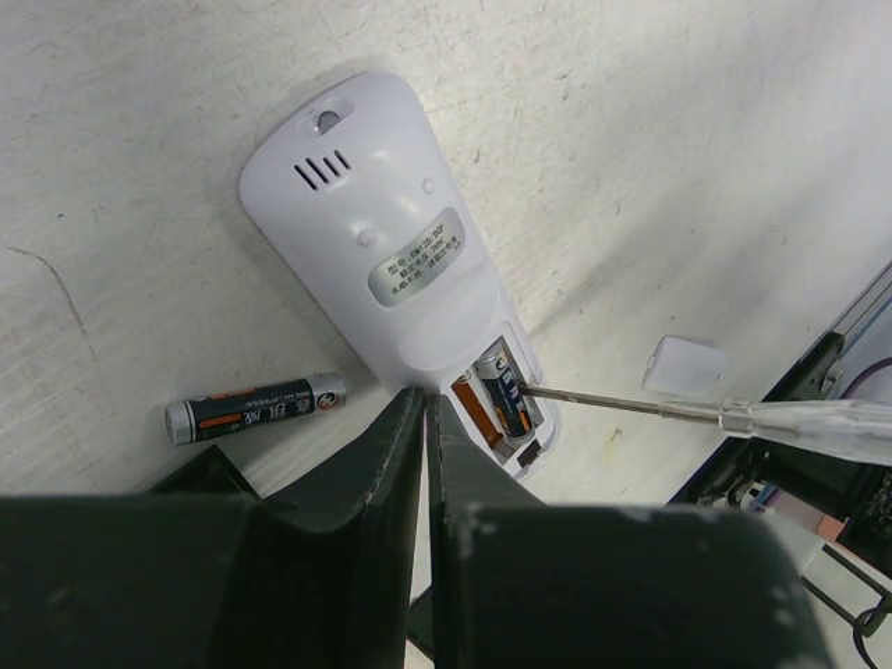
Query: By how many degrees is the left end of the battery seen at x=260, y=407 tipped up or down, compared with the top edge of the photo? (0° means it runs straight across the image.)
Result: 12 degrees down
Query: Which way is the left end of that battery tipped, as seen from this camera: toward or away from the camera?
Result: toward
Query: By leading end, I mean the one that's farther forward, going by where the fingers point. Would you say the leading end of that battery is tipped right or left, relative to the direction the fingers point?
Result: right
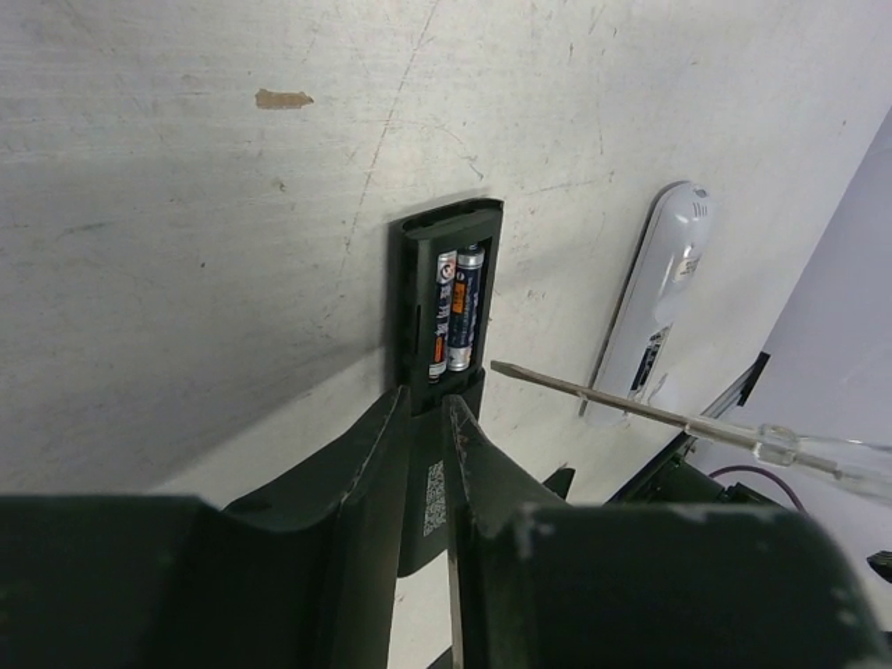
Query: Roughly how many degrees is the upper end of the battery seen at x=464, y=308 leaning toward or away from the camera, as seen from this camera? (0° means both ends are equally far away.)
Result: 32 degrees toward
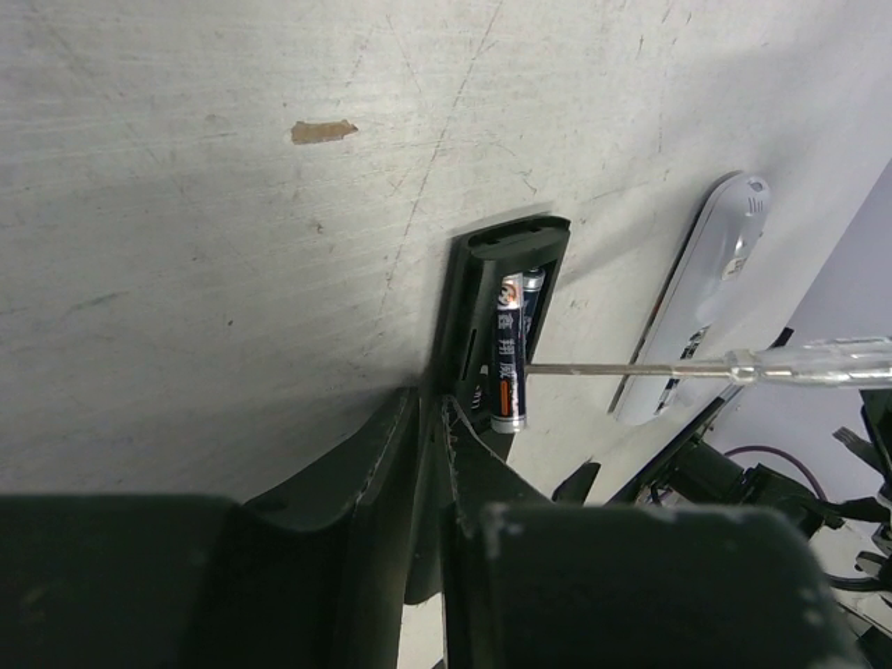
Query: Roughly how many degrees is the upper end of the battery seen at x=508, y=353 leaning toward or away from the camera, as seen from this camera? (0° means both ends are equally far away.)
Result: 36 degrees toward
